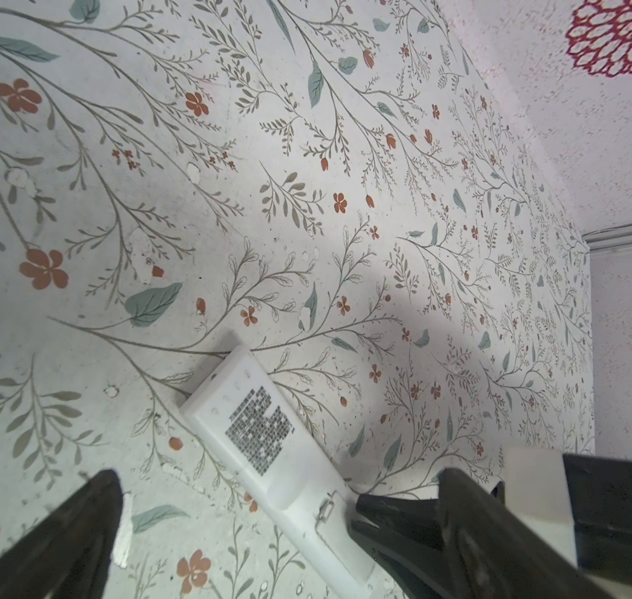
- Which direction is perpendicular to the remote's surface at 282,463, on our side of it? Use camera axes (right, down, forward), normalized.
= [0.65, -0.12, -0.75]
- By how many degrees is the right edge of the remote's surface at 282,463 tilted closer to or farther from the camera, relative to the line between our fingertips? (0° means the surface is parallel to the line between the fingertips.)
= Farther from the camera by 35°.
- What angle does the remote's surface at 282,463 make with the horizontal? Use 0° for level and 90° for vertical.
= 1°.
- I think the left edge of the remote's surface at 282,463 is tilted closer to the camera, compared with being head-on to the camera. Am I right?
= Yes.
